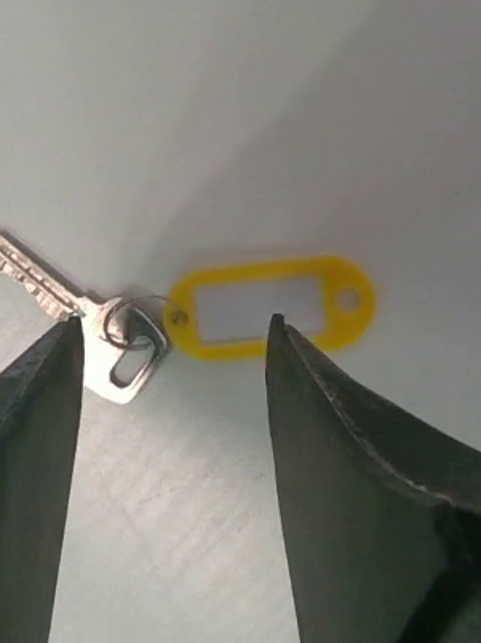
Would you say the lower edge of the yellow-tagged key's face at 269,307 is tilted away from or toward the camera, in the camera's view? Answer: Away.
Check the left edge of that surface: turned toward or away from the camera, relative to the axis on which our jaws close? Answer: Away.
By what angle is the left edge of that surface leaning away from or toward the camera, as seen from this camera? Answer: 3° away.
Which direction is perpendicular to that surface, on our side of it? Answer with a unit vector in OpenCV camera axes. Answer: [-0.09, 0.18, -0.98]
